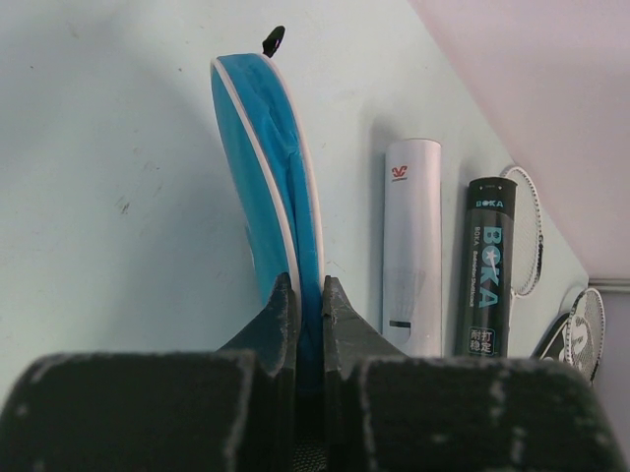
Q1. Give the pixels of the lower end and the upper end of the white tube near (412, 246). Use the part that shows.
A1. (411, 355) and (412, 139)

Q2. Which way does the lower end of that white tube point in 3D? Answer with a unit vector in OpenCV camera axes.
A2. [-0.02, 1.00, -0.09]

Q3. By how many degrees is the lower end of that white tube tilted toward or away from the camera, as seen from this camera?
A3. Toward the camera by 4 degrees

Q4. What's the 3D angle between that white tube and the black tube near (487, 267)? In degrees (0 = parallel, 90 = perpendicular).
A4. 10 degrees

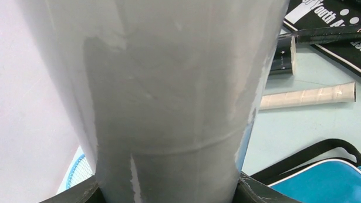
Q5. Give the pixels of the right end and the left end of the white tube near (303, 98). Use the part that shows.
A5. (355, 91) and (259, 103)

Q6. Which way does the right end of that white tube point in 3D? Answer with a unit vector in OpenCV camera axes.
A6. [0.81, -0.12, -0.58]

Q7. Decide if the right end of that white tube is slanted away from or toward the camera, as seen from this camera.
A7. Toward the camera

